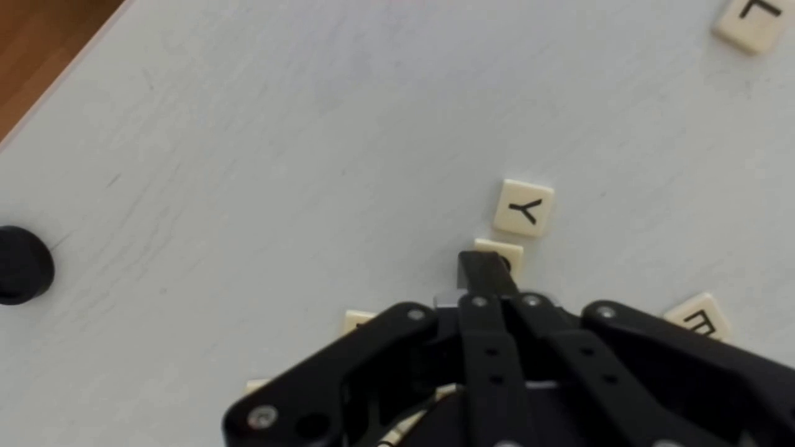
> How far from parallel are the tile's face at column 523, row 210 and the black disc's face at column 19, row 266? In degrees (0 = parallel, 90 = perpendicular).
4 deg
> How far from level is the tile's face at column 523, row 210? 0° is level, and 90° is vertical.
2 deg
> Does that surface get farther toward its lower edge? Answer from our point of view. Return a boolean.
true
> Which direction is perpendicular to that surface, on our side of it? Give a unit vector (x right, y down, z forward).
[-0.05, 0.26, -0.96]
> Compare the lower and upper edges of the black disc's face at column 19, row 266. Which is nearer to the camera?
the upper edge
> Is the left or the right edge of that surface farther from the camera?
the left edge
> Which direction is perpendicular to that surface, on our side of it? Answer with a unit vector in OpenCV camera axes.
[-0.07, 0.19, -0.98]
